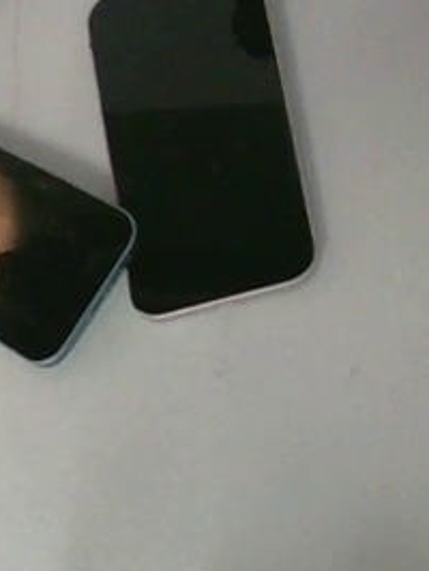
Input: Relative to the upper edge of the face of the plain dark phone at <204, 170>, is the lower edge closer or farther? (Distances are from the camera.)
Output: closer
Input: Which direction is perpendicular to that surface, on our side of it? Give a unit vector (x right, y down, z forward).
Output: x=-0.15, y=-0.33, z=-0.93
